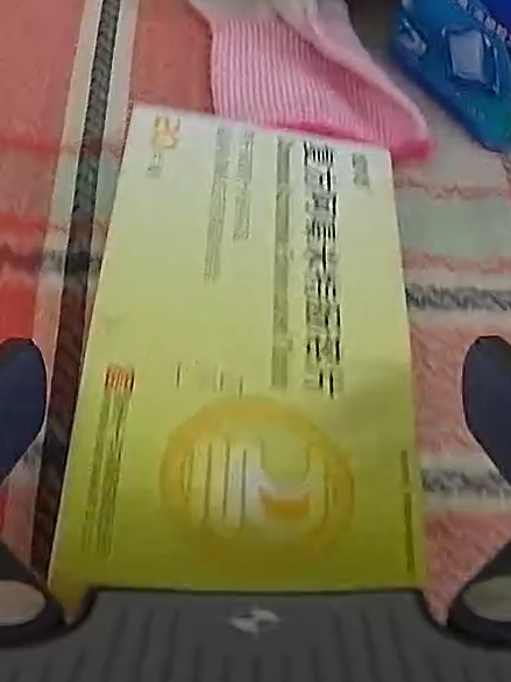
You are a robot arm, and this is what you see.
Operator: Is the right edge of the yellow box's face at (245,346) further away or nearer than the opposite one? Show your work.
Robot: Normal (right, down, forward): (0.19, -0.53, -0.82)
Result: Further away
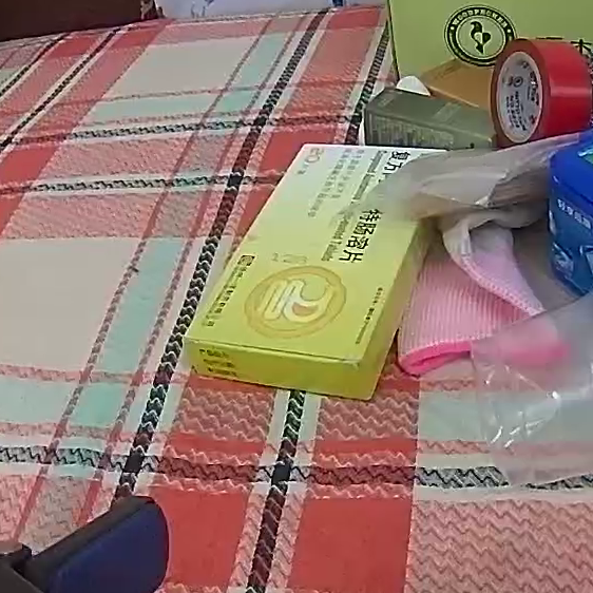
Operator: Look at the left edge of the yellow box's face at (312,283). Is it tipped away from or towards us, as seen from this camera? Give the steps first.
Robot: Normal (right, down, forward): (-0.22, -0.71, -0.67)
Result: Away
